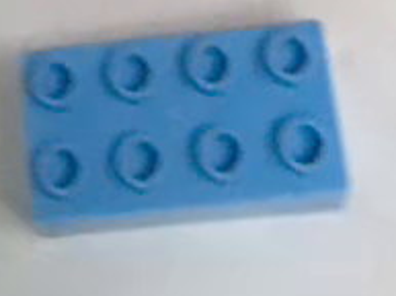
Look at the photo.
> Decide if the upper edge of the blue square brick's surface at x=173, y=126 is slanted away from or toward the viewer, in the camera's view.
away
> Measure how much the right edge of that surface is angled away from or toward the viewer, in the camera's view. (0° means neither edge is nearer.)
toward by 5°
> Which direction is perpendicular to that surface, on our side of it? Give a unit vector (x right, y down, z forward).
x=-0.06, y=-0.17, z=-0.98
